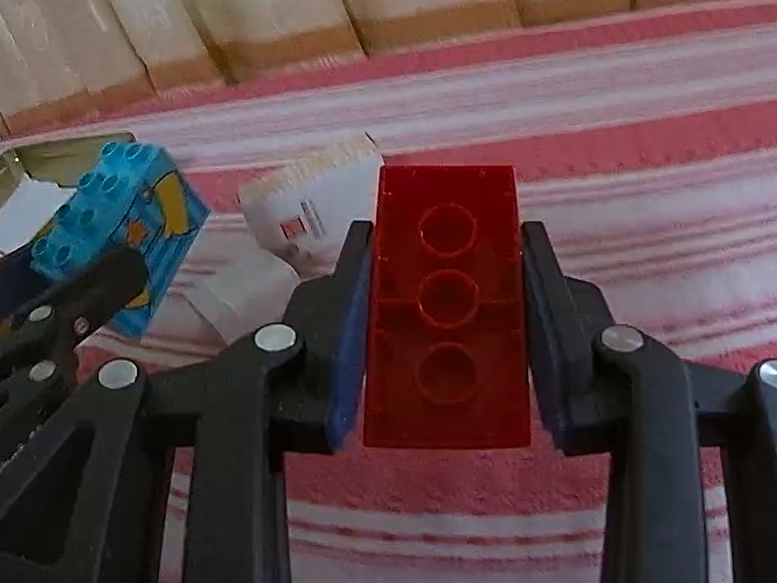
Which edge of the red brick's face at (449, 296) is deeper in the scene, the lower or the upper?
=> upper
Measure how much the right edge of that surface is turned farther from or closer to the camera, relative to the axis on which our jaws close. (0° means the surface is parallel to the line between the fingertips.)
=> 6 degrees closer
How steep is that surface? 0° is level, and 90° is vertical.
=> 29 degrees
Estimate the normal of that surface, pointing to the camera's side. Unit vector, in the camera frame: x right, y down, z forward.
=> [-0.20, -0.24, -0.95]
